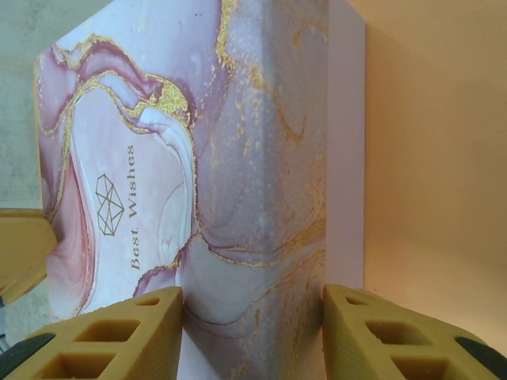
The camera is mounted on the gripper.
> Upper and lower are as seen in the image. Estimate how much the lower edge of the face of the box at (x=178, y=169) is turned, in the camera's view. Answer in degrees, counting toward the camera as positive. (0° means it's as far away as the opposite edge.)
-2
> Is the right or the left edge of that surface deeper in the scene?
left
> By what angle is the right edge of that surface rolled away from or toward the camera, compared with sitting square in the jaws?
toward by 39 deg
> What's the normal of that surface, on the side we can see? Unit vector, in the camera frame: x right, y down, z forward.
[-0.63, 0.07, -0.77]
